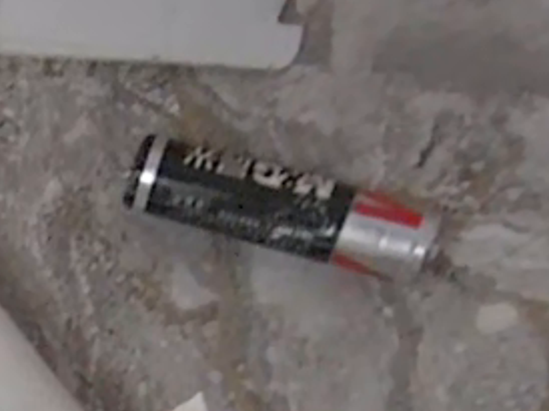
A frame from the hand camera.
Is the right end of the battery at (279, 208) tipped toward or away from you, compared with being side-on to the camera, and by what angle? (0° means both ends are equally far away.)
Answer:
Away by 1 degree.
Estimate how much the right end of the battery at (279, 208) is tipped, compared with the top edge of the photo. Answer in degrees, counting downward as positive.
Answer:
15
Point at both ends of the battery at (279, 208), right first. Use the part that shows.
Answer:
(436, 249) and (131, 169)
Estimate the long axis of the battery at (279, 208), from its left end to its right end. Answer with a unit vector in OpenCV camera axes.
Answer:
(0.95, 0.31, 0.01)
